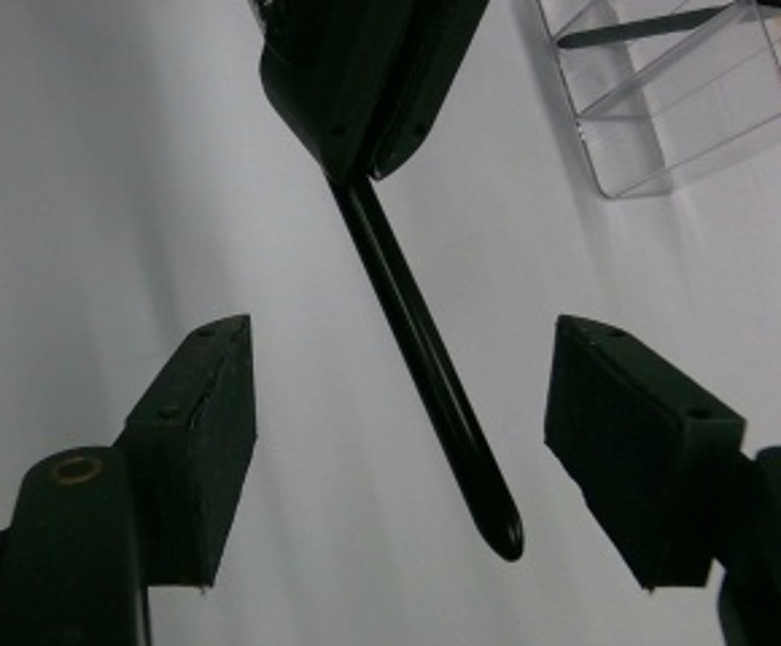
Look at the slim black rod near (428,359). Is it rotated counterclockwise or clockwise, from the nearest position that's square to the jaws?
Counterclockwise.
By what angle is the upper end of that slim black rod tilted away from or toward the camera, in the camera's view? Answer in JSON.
{"direction": "away", "degrees": 8}
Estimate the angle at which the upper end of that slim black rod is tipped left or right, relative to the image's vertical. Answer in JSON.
{"direction": "left", "degrees": 24}
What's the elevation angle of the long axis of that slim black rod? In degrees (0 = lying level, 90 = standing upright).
9 degrees.
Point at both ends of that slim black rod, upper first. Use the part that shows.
(346,175) and (515,558)
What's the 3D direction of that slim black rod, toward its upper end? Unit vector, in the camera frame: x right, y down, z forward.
x=-0.39, y=-0.90, z=0.20
